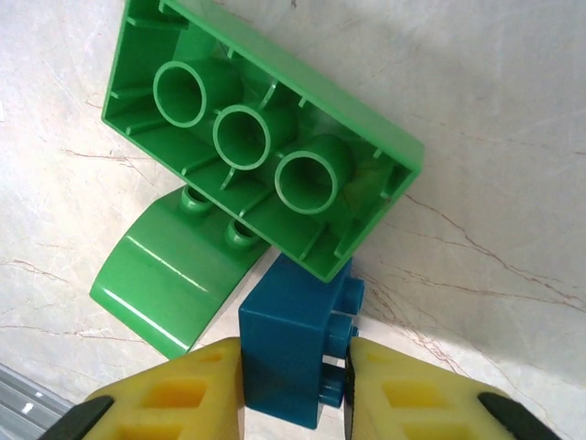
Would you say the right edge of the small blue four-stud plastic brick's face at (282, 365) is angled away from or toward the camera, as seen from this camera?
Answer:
Toward.
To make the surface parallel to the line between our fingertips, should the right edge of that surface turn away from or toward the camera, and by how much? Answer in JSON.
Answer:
{"turn": "away", "degrees": 16}
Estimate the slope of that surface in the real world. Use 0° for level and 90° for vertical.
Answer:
5°.
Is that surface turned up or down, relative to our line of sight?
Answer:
Down.
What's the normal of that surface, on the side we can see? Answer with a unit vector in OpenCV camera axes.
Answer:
[-0.27, 0.39, -0.88]
